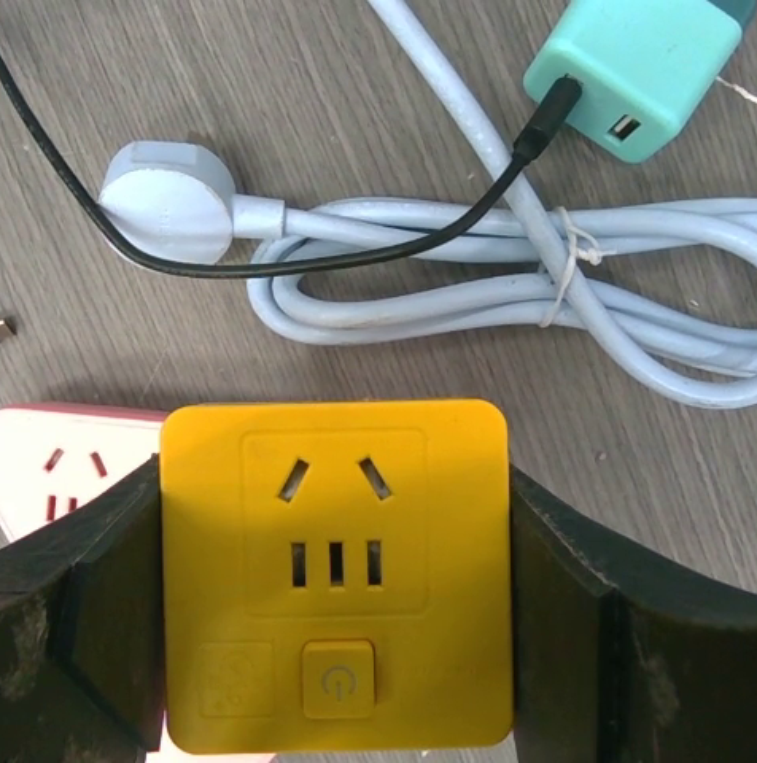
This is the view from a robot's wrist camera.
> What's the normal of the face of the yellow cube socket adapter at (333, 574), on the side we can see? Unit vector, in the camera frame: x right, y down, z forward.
x=0.05, y=-0.05, z=-1.00
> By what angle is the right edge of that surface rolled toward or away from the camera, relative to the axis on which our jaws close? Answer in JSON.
{"direction": "none", "degrees": 0}
